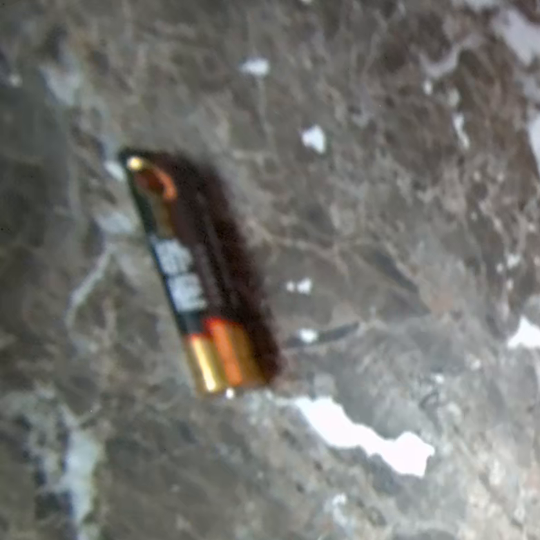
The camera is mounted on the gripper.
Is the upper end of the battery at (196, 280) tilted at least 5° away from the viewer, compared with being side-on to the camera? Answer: Yes
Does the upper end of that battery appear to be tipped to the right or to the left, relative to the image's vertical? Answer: Left
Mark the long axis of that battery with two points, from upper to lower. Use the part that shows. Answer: (156, 151) and (230, 392)
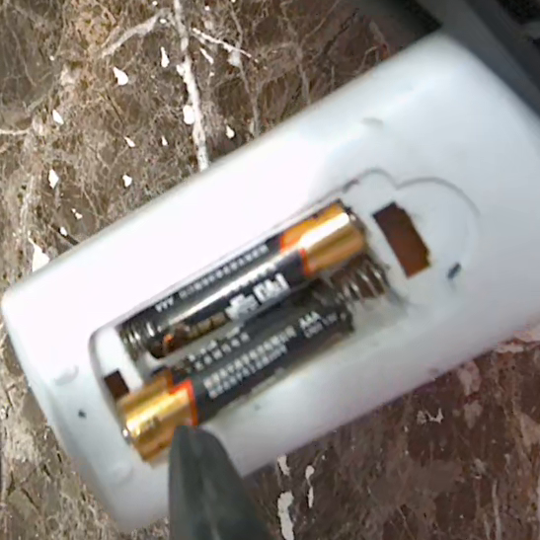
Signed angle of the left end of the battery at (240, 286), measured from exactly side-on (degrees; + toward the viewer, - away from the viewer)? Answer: -5
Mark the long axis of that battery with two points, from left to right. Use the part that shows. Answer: (126, 350) and (358, 220)
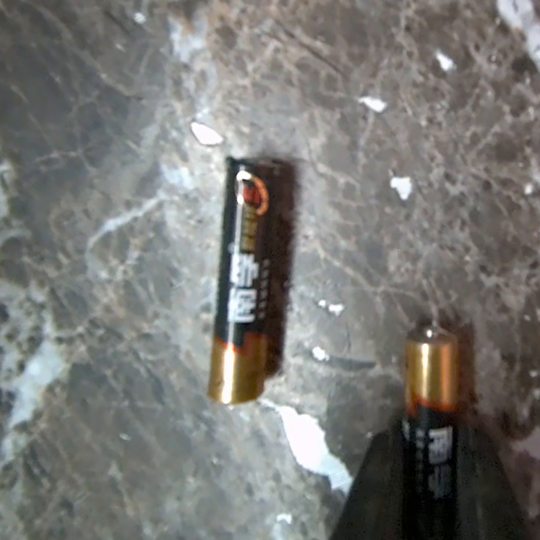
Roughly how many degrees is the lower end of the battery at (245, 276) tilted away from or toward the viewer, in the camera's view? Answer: 14° away
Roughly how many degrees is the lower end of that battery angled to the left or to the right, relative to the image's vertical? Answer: 4° left
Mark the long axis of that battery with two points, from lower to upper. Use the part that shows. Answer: (237, 404) and (252, 159)
